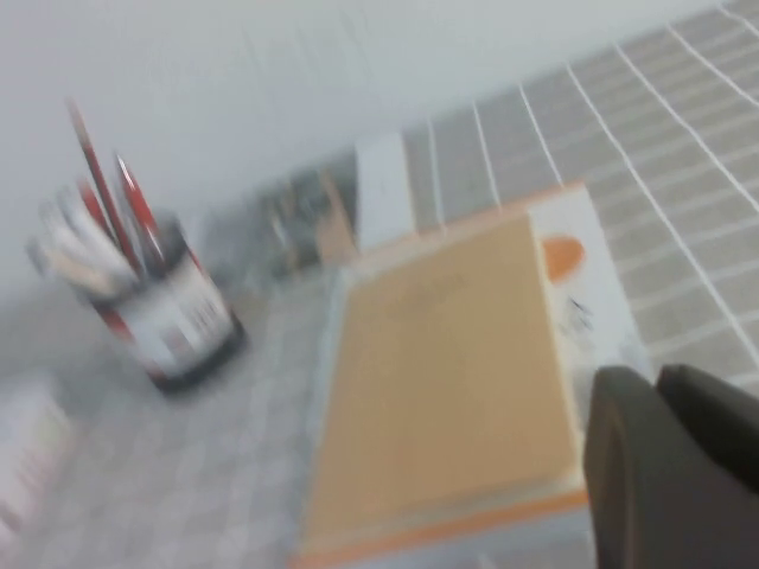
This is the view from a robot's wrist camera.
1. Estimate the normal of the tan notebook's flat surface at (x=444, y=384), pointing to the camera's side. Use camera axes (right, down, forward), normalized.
x=-0.46, y=-0.74, z=-0.49
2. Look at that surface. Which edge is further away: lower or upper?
the upper edge
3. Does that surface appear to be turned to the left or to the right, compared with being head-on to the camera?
left
